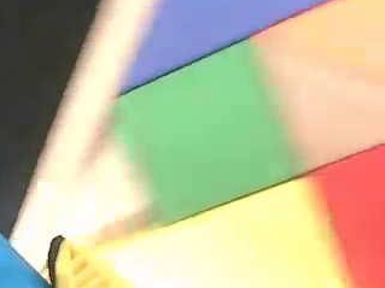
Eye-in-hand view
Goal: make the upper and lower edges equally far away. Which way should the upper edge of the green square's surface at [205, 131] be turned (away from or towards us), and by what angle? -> Turn it away from us by 3°
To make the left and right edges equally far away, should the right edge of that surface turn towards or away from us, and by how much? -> Turn it towards us by 6°
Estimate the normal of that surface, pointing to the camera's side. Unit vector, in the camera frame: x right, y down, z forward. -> (0.09, 0.08, -0.99)
